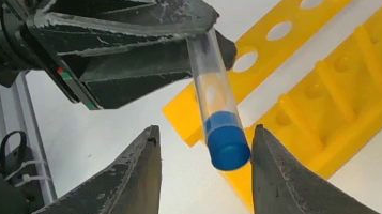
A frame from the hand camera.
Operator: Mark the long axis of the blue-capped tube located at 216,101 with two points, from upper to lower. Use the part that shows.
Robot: 199,32 and 232,170
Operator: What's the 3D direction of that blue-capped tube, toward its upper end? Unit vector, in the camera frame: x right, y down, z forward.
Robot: x=-0.11, y=-0.65, z=0.76
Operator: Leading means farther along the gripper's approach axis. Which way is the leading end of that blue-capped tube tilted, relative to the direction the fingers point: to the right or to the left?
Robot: to the left
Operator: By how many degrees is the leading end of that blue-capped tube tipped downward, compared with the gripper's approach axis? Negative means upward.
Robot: 13
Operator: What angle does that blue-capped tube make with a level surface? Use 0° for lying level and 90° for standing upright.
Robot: 6°
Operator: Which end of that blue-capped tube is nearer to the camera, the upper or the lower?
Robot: the lower end
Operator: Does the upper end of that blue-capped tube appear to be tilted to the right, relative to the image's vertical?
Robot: no
